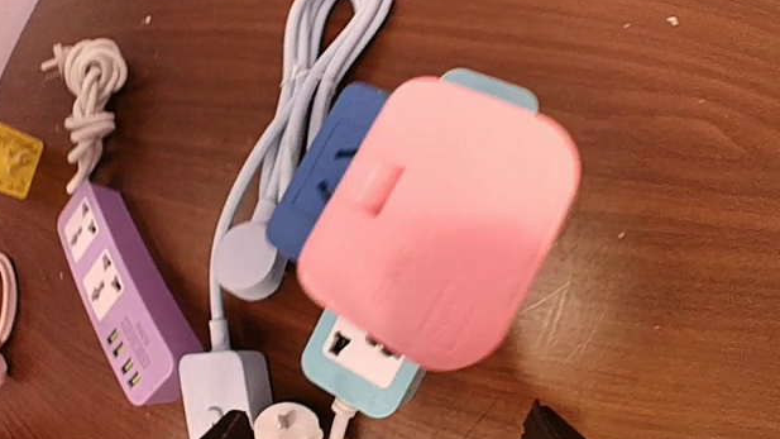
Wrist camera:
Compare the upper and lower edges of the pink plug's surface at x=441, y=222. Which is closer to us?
The lower edge.
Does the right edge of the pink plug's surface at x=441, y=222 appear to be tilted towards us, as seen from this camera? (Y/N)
Y
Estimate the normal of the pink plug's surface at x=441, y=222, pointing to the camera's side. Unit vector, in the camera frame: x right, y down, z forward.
[-0.31, -0.25, -0.92]
